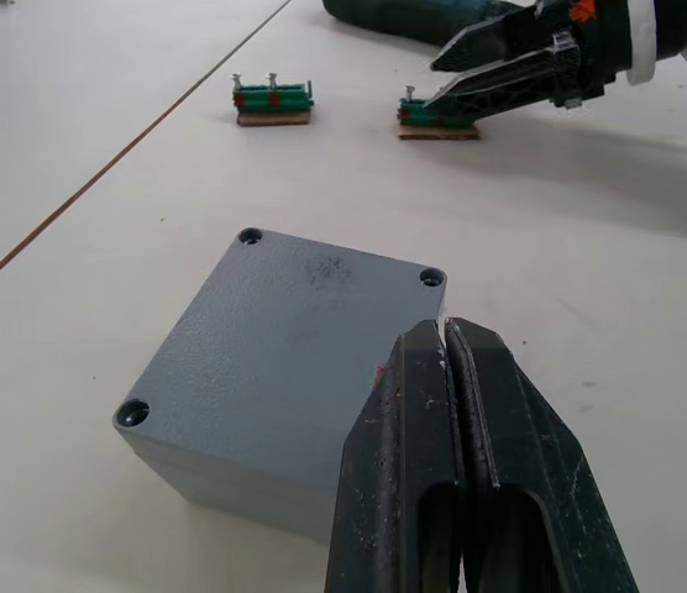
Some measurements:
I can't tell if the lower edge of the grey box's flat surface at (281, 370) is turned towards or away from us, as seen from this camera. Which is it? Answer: Towards.
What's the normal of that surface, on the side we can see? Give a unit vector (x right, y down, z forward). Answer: (-0.04, -0.65, -0.76)
